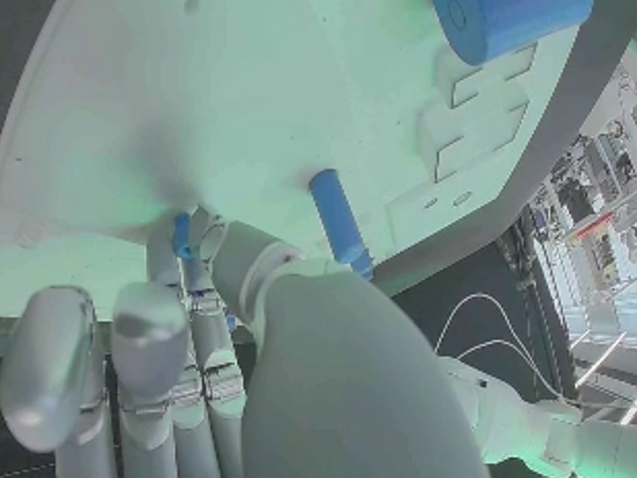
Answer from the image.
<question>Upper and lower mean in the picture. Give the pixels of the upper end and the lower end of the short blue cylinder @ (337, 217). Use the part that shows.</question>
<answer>(320, 174) and (354, 261)</answer>
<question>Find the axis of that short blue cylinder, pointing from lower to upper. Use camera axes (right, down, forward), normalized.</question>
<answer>(-0.36, -0.83, 0.44)</answer>
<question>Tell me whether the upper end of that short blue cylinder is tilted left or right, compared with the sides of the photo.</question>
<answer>Left.</answer>
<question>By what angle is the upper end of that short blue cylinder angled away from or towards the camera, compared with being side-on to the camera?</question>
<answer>28 degrees away.</answer>
